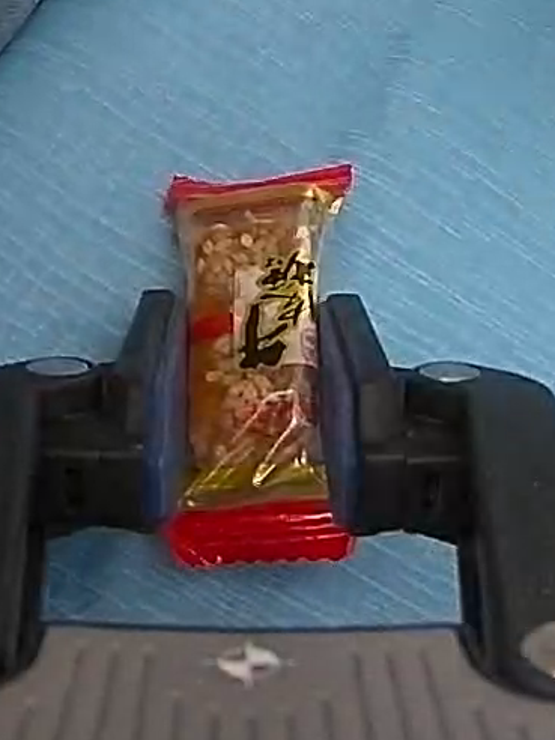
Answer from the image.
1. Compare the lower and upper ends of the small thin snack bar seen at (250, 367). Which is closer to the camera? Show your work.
Ends: upper (247, 165); lower (253, 567)
Axis, lower to upper (right, down, forward): (-0.03, -0.95, 0.30)
Result: lower
